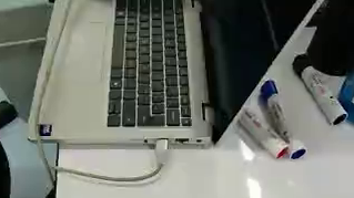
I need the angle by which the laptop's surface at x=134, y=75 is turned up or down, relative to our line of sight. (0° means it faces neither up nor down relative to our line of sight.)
up by 56 deg
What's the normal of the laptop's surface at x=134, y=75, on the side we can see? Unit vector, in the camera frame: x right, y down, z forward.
x=0.06, y=-0.79, z=-0.61
